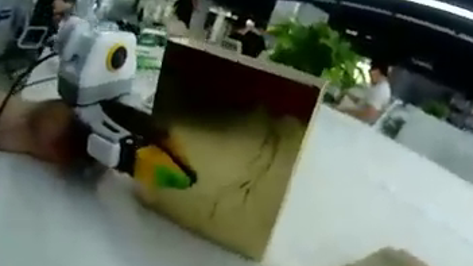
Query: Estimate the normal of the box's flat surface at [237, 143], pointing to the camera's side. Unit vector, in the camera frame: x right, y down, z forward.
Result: [-0.38, 0.23, -0.89]
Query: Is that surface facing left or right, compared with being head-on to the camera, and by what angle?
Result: 23 degrees left
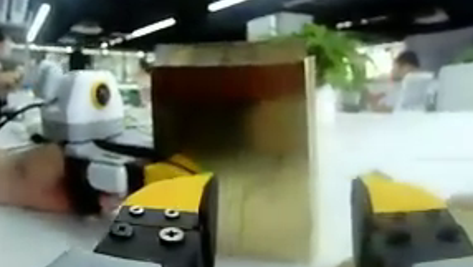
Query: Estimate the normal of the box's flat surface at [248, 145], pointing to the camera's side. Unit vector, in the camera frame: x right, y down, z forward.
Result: [-0.37, 0.21, -0.91]
